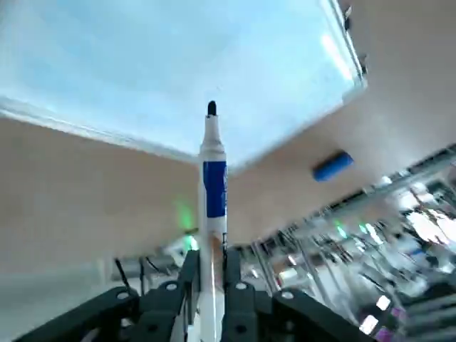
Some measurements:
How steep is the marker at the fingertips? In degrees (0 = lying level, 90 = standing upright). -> 58 degrees
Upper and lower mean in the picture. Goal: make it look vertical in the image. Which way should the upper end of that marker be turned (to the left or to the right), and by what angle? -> 0 degrees
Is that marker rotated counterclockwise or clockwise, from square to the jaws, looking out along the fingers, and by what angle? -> 0 degrees
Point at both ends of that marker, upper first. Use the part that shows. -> (212, 101) and (212, 341)
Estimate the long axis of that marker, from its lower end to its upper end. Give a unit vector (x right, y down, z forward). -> x=0.00, y=-1.00, z=-0.02
